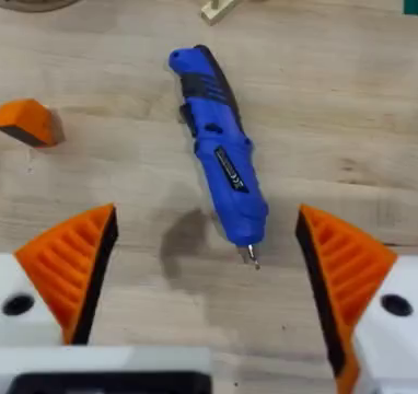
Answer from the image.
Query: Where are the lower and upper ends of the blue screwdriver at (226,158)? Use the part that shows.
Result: (258,268) and (194,44)
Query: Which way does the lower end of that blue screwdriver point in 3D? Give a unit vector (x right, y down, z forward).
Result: [0.26, 0.96, -0.12]
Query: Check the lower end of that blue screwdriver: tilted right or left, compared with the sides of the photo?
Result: Right
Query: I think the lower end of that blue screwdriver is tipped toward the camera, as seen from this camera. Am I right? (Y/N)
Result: Y
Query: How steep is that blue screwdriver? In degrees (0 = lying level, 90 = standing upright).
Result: 2°
